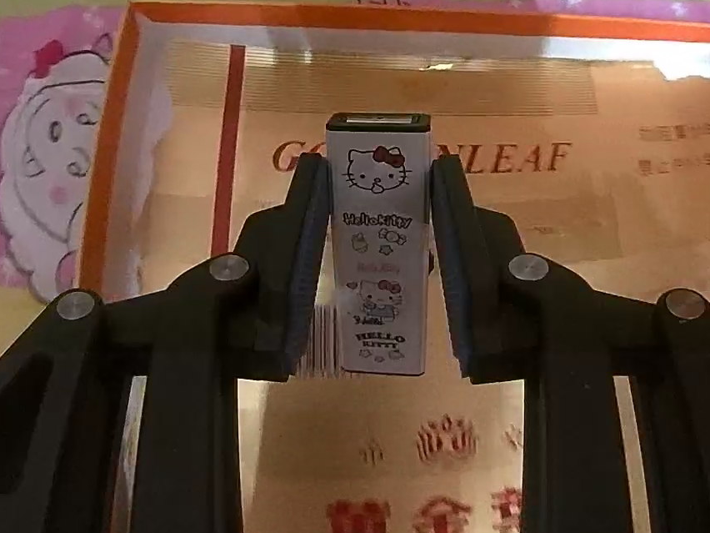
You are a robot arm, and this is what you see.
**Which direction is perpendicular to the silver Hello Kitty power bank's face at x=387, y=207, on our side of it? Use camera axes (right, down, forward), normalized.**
(-0.13, 0.36, -0.92)

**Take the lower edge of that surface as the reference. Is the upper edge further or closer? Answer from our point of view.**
closer

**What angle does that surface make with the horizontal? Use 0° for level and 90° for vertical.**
27°

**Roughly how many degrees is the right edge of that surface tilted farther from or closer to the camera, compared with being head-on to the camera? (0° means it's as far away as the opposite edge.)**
4° closer

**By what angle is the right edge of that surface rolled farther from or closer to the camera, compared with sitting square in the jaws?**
5° closer

